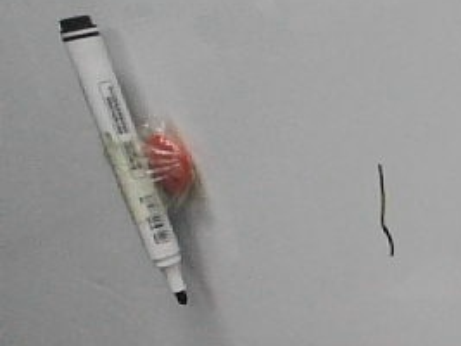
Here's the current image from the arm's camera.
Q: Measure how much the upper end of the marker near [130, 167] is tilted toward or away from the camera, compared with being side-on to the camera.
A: toward by 8 deg
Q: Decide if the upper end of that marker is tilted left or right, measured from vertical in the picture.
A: left
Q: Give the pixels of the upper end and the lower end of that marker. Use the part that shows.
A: [74, 16] and [182, 304]
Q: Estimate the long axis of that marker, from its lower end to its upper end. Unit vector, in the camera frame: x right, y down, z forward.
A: [-0.27, -0.95, -0.16]
